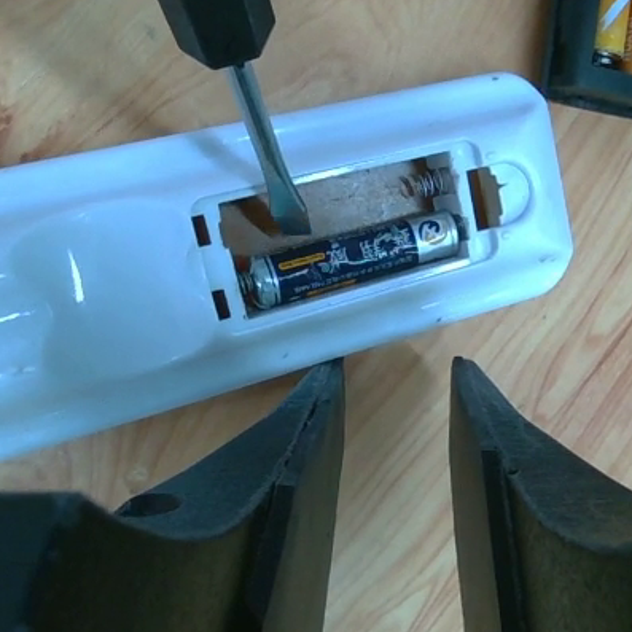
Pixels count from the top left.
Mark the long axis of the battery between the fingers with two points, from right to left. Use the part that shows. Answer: x=461, y=228 and x=241, y=293
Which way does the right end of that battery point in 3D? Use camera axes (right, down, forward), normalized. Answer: x=0.94, y=-0.30, z=0.15
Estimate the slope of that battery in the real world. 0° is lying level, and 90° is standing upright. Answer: 1 degree
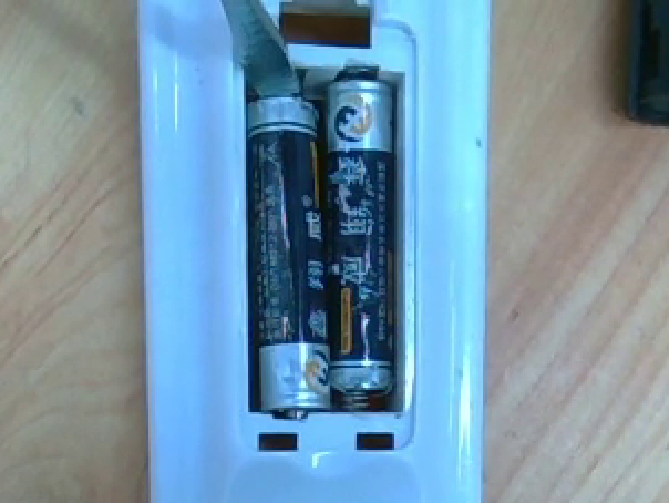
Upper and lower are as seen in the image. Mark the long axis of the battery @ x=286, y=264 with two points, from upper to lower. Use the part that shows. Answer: x=280, y=98 and x=292, y=417
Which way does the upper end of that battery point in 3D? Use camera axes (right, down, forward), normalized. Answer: x=-0.03, y=-0.98, z=0.18
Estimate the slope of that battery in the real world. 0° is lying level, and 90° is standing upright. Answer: 0 degrees
